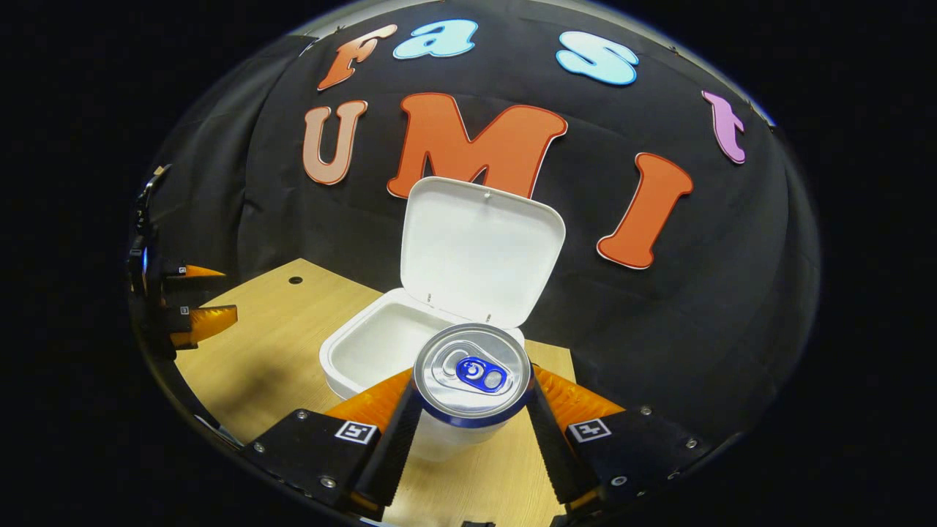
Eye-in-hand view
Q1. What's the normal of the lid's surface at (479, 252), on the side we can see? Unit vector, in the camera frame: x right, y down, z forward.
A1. x=-0.27, y=0.38, z=-0.88

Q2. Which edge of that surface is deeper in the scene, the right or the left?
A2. left

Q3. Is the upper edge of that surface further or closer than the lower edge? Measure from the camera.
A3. closer

